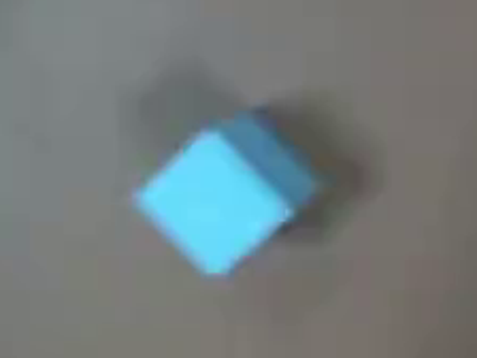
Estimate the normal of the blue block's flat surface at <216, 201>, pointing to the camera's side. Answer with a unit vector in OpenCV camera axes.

[-0.38, 0.26, -0.89]

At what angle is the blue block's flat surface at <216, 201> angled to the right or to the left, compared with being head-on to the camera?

Left by 24°.

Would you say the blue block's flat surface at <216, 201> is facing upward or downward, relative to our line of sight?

Down.

